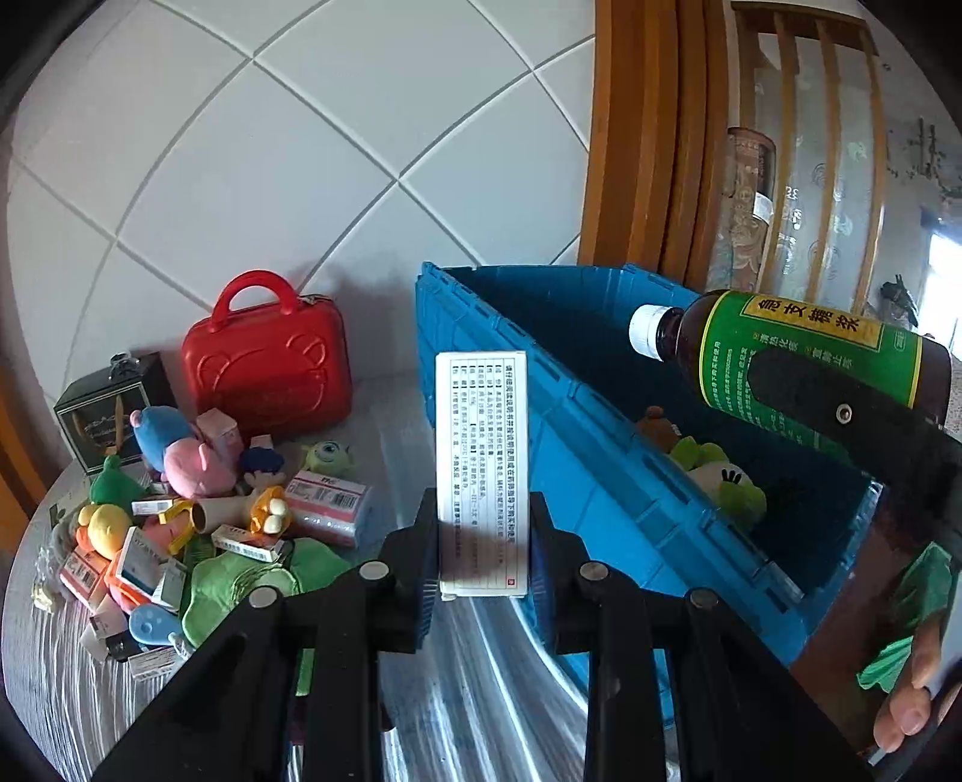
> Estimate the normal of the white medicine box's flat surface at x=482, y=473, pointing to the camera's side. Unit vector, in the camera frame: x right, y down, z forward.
x=-0.06, y=-0.18, z=-0.98
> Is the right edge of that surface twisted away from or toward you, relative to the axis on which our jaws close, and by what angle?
toward by 4 degrees
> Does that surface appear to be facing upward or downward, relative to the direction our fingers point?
up
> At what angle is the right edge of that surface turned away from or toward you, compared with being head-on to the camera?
toward by 3 degrees
